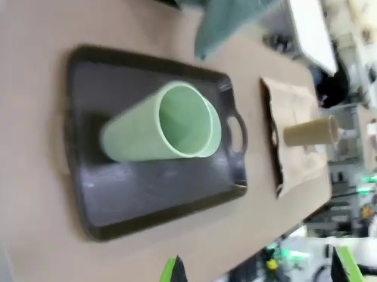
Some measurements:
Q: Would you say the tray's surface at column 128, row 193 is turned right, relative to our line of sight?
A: Yes
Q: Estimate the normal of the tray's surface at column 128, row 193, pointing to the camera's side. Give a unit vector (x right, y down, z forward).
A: (0.68, -0.15, -0.72)
